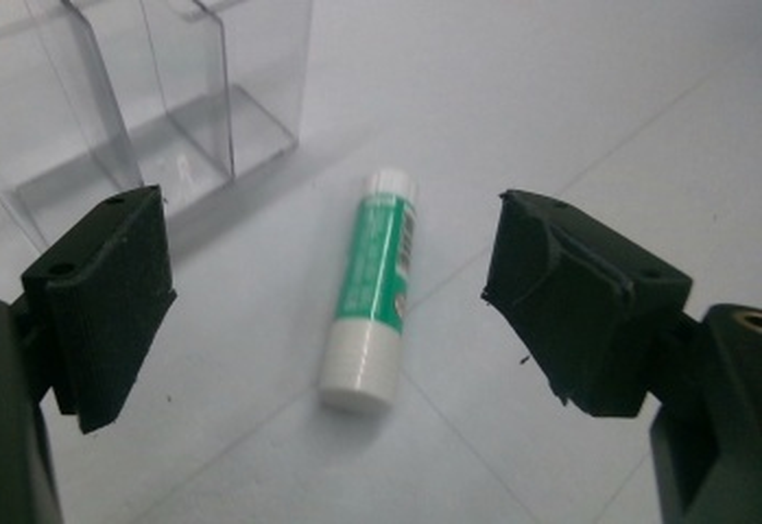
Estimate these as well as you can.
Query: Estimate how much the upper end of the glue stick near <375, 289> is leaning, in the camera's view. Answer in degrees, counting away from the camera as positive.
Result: 31
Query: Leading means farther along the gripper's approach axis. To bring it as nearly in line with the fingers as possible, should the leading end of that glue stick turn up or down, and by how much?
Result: Turn it down by 41°
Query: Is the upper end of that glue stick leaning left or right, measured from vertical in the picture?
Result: Right
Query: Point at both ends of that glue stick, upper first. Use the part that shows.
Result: <397, 169> and <353, 410>
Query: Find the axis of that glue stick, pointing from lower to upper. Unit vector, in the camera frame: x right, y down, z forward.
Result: x=0.15, y=-0.83, z=0.53
